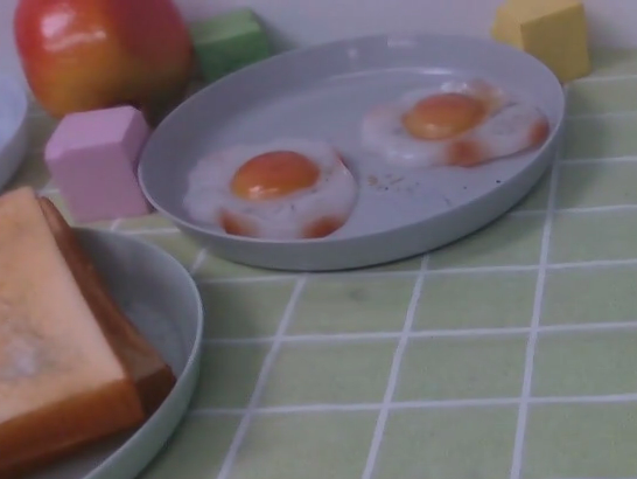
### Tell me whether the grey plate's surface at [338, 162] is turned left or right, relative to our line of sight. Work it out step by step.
Normal (right, down, forward): [-0.19, -0.83, -0.53]
Result: Left.

